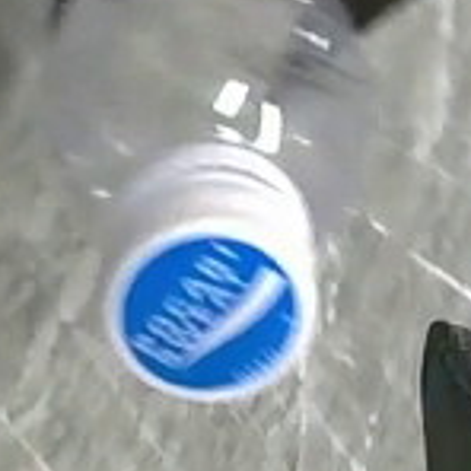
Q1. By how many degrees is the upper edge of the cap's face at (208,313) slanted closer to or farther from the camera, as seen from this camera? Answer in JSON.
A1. {"direction": "closer", "degrees": 29}

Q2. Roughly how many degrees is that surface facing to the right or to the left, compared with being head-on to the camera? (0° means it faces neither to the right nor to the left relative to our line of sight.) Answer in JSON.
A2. {"direction": "none", "degrees": 0}

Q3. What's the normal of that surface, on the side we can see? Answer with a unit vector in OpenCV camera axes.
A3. [0.03, 0.43, -0.90]

